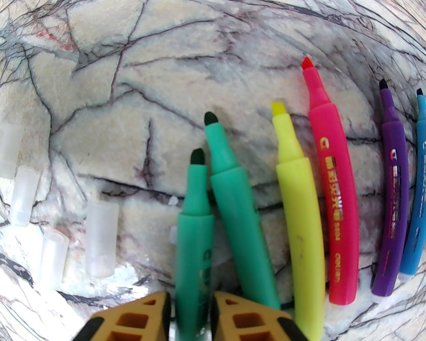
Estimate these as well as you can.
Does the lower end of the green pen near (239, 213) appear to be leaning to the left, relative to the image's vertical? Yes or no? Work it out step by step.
Ends: lower (265, 313); upper (207, 112)
Result: no
